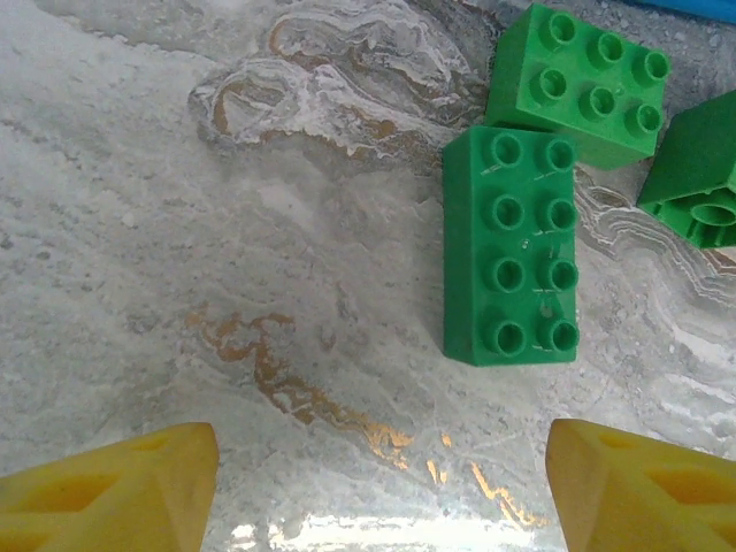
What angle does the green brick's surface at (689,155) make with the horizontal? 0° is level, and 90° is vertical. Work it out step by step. Normal (right, down, forward): (-0.85, -0.48, -0.20)
Up: (0.24, -0.04, -0.97)
Result: 89 deg.
